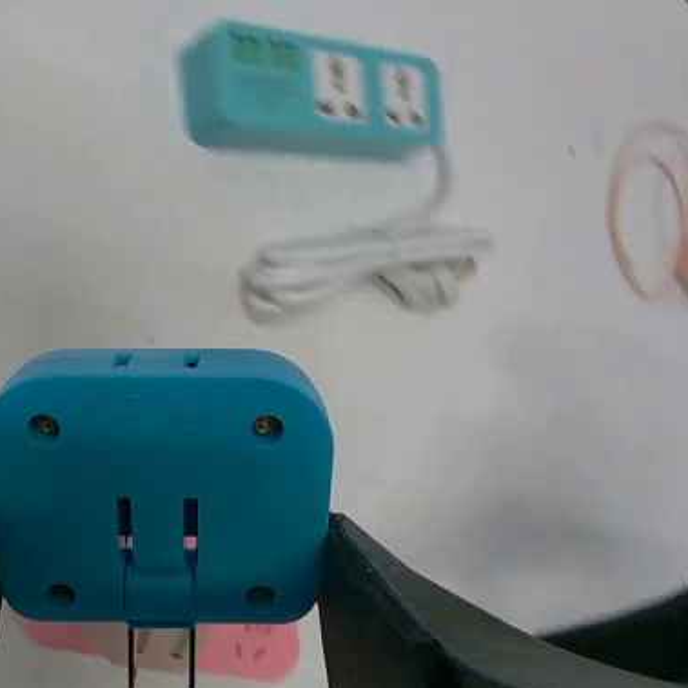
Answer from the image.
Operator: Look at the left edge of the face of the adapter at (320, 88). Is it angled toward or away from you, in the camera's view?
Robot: toward
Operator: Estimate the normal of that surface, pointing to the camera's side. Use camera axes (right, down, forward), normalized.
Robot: [0.69, -0.05, -0.73]
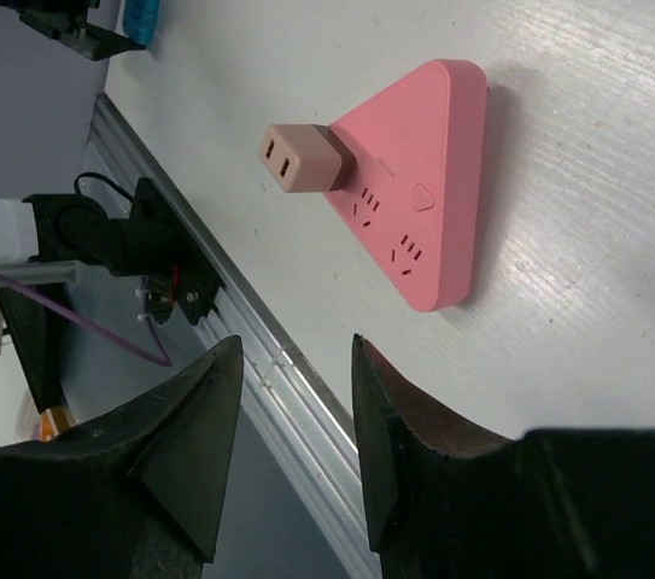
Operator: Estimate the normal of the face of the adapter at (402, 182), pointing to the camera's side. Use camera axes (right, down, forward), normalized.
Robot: [-0.78, 0.21, -0.60]
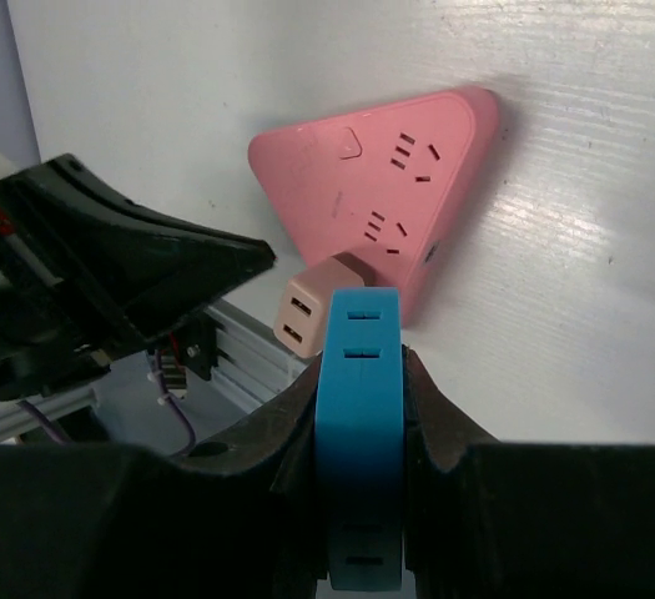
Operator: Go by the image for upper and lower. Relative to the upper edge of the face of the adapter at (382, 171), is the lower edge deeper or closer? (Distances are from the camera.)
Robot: deeper
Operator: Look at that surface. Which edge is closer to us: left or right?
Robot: right
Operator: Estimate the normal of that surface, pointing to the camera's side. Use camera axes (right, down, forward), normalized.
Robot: [-0.71, 0.36, -0.61]
